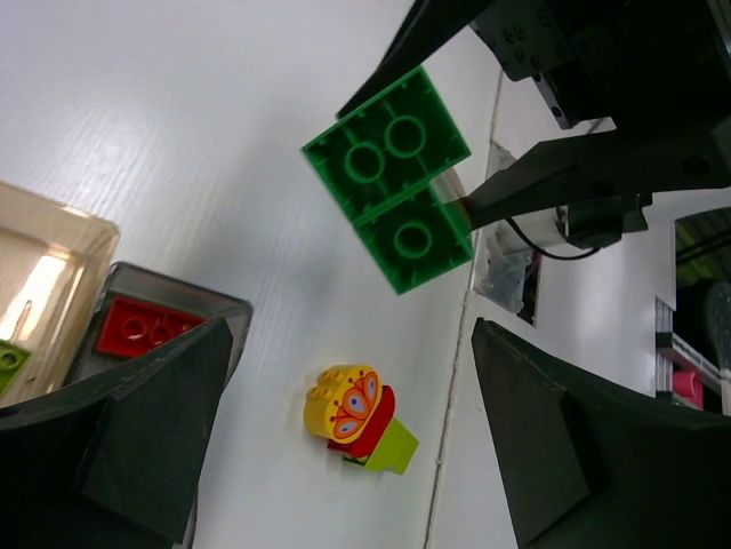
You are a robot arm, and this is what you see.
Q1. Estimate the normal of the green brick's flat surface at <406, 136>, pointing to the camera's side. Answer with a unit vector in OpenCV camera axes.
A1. (-0.21, 0.42, -0.88)

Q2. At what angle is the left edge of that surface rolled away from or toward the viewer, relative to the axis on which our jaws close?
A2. Away by 12°

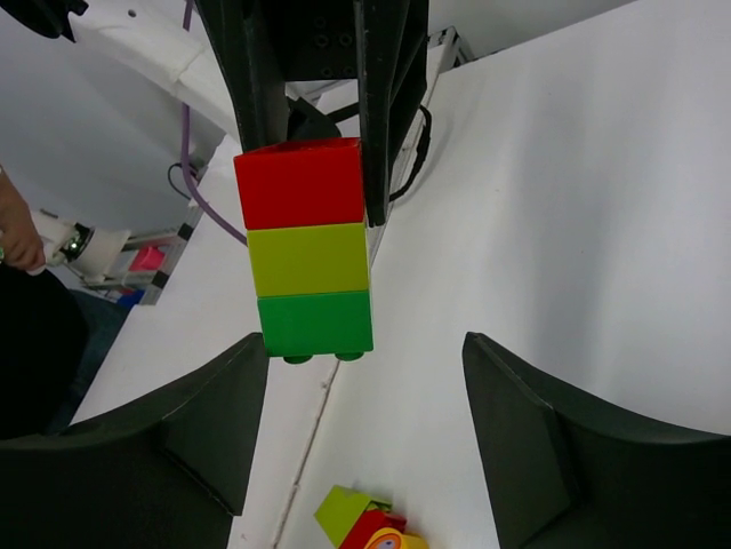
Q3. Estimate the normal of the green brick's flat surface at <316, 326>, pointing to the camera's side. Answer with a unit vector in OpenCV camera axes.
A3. (-0.01, 0.32, -0.95)

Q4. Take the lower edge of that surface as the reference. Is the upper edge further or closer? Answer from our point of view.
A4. Closer

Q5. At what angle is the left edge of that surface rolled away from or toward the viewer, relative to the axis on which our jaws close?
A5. 0°

